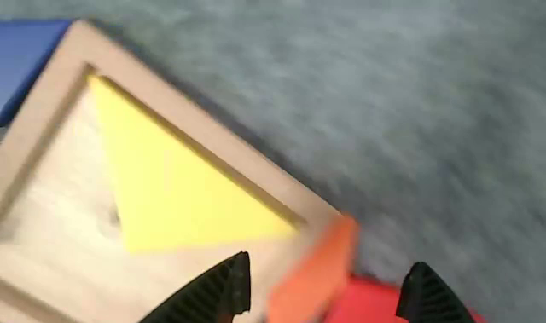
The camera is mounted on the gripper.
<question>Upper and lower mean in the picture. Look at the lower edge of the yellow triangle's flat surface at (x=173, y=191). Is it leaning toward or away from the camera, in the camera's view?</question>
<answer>away</answer>
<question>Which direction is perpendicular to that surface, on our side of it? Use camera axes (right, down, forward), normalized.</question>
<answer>x=0.05, y=0.22, z=-0.97</answer>
